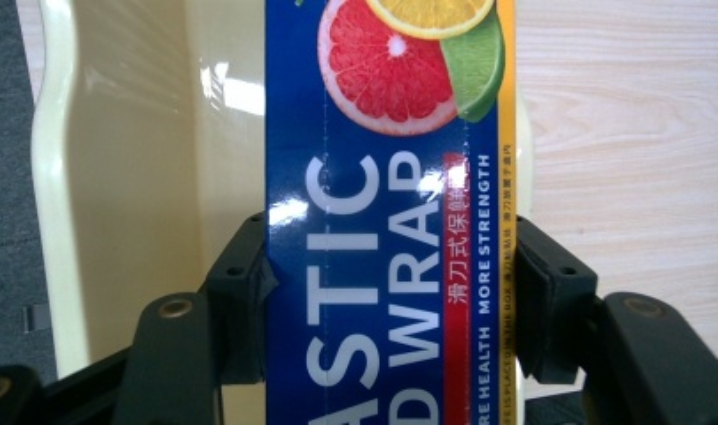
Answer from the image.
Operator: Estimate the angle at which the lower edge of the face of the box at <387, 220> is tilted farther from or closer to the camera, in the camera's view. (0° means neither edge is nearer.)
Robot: 0 deg.
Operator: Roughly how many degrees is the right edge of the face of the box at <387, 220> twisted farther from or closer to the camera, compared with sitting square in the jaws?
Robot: 0 deg.
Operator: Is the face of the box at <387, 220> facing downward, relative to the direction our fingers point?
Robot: No.
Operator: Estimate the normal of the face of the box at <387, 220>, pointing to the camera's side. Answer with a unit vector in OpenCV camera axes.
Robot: [0.04, -0.02, -1.00]
